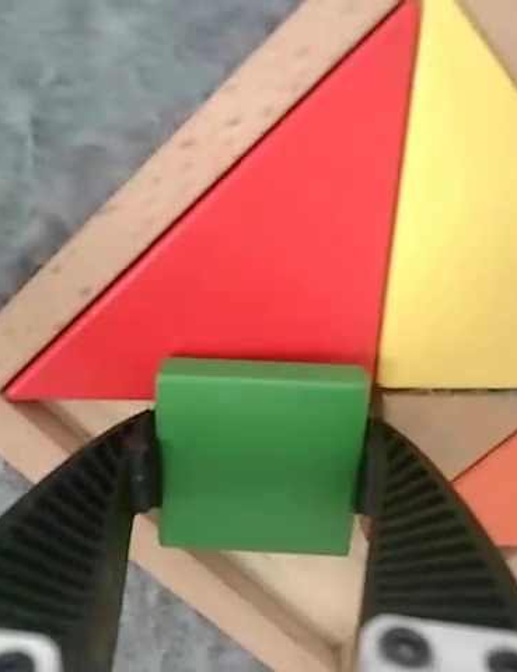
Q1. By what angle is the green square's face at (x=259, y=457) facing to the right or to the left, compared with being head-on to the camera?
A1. 0°

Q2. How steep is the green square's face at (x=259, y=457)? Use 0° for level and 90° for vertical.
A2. 7°

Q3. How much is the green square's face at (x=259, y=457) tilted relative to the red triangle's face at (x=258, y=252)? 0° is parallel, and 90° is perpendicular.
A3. 6°

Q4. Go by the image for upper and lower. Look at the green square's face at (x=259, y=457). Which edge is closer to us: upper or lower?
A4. upper

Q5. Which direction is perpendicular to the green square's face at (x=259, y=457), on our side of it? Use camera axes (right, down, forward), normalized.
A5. [0.01, 0.36, -0.93]

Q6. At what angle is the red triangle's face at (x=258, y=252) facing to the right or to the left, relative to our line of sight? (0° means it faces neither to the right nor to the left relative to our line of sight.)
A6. right by 6°

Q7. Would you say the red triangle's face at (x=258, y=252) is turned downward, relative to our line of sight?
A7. yes

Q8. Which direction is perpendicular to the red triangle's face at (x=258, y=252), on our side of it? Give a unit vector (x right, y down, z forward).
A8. [0.11, 0.34, -0.93]

